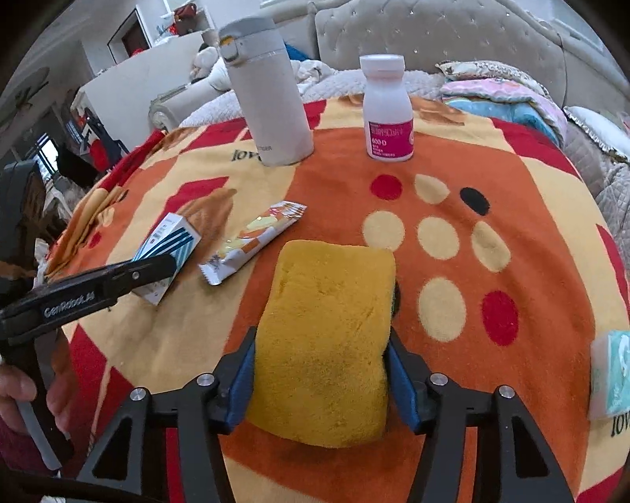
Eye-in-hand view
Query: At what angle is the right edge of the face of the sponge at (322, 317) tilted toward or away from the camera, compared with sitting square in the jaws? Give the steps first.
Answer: Normal (right, down, forward): x=-0.13, y=-0.62, z=-0.77
Line between the fingertips: x=1.00, y=0.00, z=-0.01
Result: 7 degrees toward
